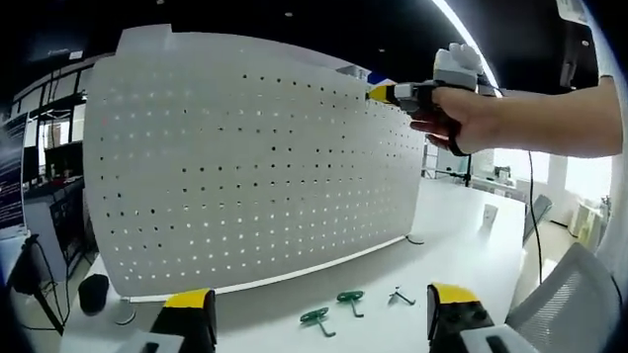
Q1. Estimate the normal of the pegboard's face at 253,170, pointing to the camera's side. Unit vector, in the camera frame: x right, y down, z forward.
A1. x=0.52, y=0.16, z=-0.84

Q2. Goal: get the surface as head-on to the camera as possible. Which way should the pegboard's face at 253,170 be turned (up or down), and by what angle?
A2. Turn it 8 degrees up

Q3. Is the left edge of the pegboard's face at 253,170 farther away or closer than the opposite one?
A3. Closer

